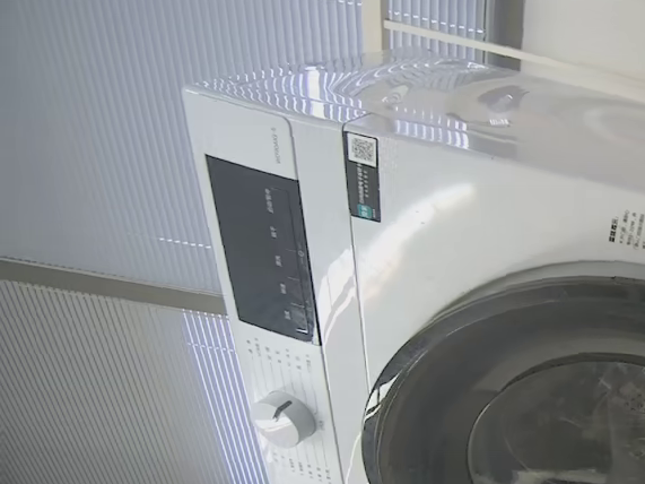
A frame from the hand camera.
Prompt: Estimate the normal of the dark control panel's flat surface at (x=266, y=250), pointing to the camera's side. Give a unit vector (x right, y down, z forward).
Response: (-0.62, 0.34, -0.71)

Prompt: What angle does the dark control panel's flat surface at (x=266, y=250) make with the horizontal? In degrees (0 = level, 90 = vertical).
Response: 80 degrees

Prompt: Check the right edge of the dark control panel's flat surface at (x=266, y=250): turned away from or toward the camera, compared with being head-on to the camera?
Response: Toward

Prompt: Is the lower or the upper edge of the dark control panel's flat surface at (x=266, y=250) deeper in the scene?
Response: Lower

